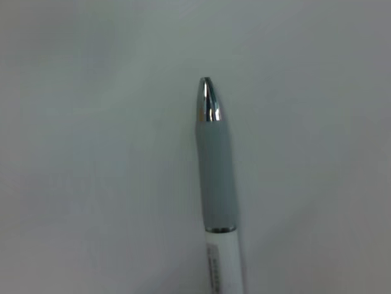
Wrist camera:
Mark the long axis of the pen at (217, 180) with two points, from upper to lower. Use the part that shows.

(207, 77) and (228, 293)

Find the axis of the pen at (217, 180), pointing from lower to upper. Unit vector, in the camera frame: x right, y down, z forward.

[-0.08, -0.99, -0.07]

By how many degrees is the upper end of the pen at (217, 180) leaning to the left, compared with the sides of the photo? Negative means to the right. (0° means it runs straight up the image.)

6

